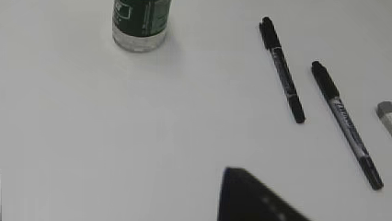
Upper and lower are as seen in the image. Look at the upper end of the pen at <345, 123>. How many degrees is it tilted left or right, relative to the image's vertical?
Left by 27°.
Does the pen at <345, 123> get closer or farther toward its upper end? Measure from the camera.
Farther.
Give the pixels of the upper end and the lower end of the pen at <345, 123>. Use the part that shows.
<314, 62> and <379, 188>
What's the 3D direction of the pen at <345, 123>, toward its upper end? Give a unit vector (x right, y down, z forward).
x=-0.20, y=-0.80, z=0.56
